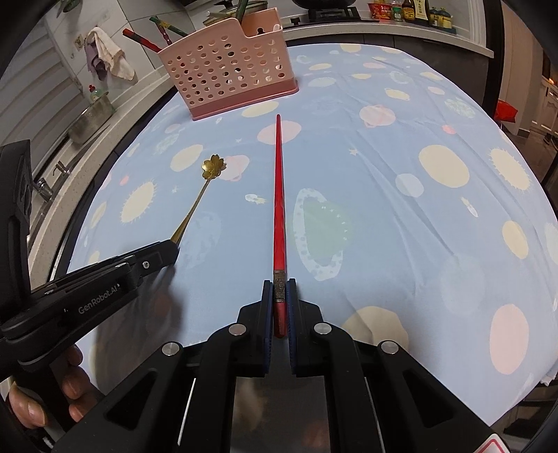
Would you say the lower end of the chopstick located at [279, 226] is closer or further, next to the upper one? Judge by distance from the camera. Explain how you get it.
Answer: Ends: lower [280, 338]; upper [278, 114]
Axis, upper to lower (right, down, forward): x=0.01, y=0.81, z=-0.58
Result: Closer
